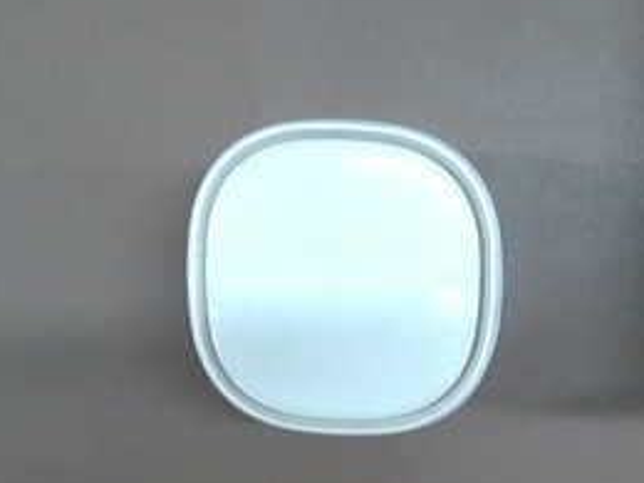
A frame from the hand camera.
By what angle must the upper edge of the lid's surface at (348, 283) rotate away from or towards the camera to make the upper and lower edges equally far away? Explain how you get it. Normal (right, down, forward): x=-0.10, y=-0.01, z=-0.99
Result: Turn it away from the camera by 2 deg
